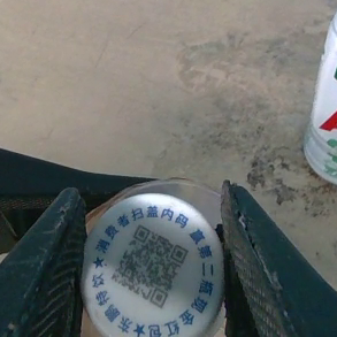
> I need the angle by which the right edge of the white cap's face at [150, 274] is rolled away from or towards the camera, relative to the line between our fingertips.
2° towards
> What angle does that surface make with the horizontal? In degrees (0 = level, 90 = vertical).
13°
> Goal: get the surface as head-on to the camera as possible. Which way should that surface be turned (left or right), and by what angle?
turn it 3° right
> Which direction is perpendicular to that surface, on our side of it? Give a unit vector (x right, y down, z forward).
[-0.02, -0.32, -0.95]
